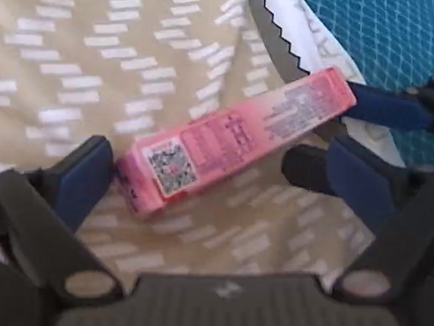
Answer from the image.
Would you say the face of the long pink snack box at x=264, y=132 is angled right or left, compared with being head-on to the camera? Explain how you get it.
Normal (right, down, forward): (0.52, -0.28, -0.81)
Result: Right.
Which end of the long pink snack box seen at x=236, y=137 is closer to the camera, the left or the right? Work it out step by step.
Ends: right x=349, y=83; left x=122, y=187
Axis, left to right (right, down, forward): (0.74, -0.36, 0.57)
Result: The left end.
